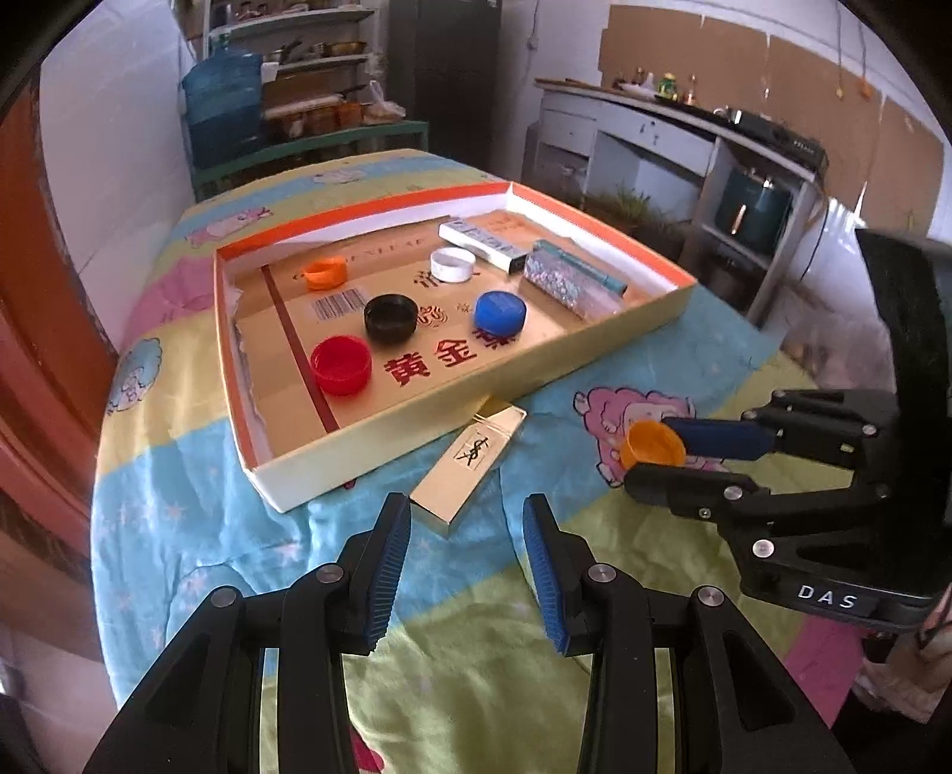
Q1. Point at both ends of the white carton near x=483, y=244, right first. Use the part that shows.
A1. x=523, y=268 and x=441, y=222

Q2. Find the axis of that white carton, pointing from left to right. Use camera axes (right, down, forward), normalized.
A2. (0.69, 0.60, -0.40)

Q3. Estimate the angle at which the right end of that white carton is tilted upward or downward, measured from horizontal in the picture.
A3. down by 29 degrees

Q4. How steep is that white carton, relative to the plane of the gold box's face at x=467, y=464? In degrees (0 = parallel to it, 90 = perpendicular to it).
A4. 1 degree

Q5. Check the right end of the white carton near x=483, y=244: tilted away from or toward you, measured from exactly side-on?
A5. toward

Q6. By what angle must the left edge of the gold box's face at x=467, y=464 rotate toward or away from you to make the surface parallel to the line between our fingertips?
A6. turn it away from me by 4 degrees

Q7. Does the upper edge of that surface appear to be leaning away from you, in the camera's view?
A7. yes

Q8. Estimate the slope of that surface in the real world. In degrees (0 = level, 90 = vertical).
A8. 4 degrees

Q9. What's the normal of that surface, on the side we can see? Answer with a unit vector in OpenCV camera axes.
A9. (0.10, -0.64, -0.76)

